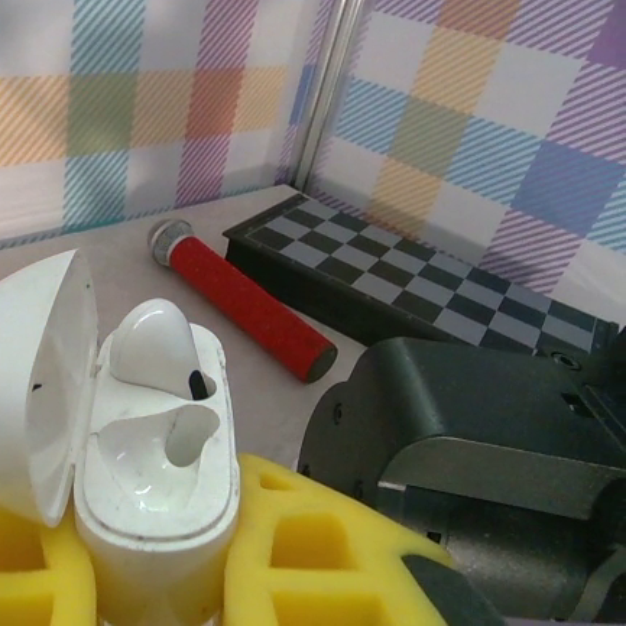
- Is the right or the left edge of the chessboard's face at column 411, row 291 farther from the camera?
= right
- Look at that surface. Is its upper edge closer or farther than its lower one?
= farther
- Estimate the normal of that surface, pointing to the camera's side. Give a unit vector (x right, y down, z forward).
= [0.29, -0.81, -0.52]
